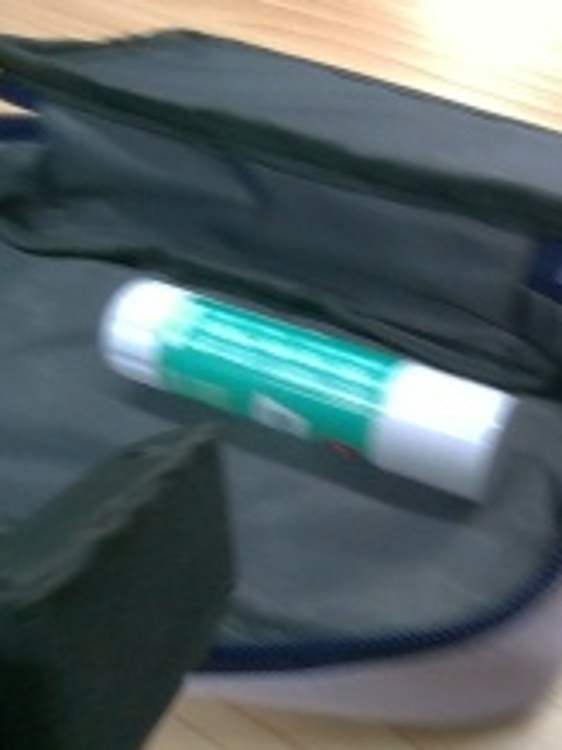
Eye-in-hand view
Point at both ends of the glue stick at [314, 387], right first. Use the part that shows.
[499, 453] and [105, 313]
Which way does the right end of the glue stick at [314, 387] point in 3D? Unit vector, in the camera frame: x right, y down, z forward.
x=0.83, y=0.31, z=-0.46
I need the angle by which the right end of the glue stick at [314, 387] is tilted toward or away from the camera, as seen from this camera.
27° toward the camera.
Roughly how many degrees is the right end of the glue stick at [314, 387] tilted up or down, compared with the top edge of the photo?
20° down.
